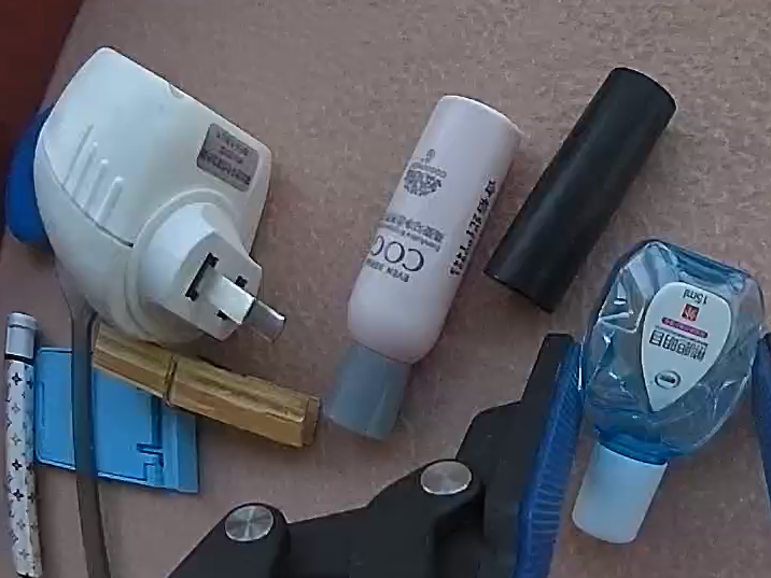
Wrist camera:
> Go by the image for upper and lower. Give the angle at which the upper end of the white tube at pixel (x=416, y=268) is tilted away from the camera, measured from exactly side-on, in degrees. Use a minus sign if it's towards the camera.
0
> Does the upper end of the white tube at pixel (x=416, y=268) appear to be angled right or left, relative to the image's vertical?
right
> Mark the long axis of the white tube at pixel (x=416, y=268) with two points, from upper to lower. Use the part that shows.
(x=487, y=106) and (x=355, y=432)
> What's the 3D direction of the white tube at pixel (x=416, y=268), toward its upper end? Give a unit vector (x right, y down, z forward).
[0.39, -0.92, -0.05]
